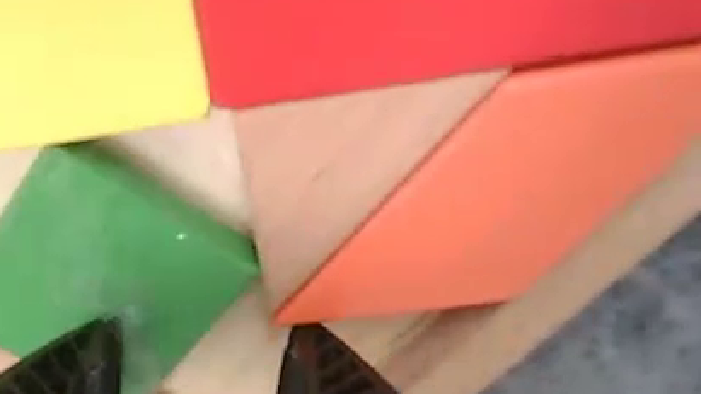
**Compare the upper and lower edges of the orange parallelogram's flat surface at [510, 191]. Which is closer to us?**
the upper edge

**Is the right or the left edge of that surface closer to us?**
the left edge

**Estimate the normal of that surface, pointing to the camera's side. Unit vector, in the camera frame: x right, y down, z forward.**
(0.14, 0.47, -0.87)

